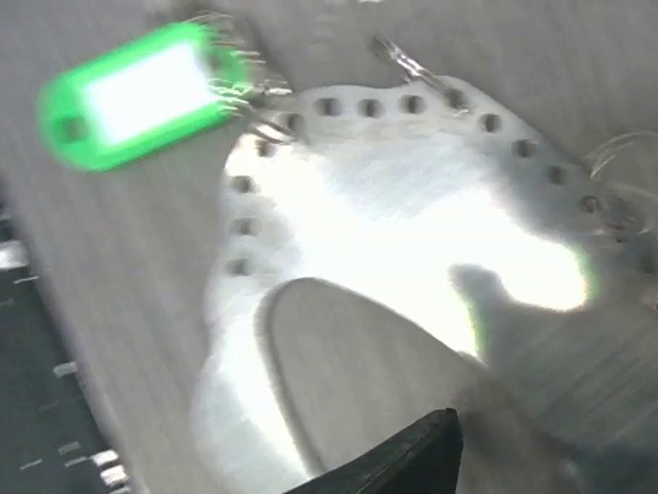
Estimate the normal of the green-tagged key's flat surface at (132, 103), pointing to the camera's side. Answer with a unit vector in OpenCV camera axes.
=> x=-0.42, y=-0.01, z=-0.91
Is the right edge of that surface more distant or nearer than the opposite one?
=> nearer
